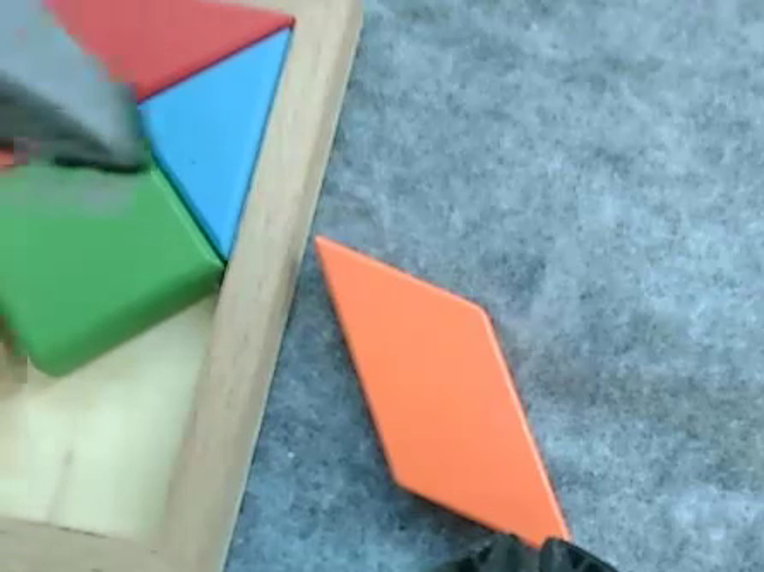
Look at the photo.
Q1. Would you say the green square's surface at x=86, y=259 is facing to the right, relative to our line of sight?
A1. no

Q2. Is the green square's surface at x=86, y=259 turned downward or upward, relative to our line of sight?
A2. upward

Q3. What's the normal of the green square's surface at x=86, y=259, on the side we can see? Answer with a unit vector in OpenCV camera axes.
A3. (-0.14, -0.34, -0.93)

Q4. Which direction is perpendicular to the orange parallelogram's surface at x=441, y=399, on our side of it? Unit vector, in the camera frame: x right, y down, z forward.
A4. (-0.14, -0.28, -0.95)

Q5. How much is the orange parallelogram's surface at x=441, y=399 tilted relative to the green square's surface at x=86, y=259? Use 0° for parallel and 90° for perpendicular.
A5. 4 degrees

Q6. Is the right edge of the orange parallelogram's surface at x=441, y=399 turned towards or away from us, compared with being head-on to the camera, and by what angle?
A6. 4 degrees towards us

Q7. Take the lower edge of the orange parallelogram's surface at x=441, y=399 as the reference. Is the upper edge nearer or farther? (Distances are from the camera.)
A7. farther

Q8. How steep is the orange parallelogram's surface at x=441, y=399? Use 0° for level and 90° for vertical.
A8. 4 degrees

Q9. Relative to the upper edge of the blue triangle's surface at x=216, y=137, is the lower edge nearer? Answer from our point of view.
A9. yes

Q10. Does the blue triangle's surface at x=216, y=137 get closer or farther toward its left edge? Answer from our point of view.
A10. farther

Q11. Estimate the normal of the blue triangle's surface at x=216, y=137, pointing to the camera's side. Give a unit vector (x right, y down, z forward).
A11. (-0.13, -0.35, -0.93)

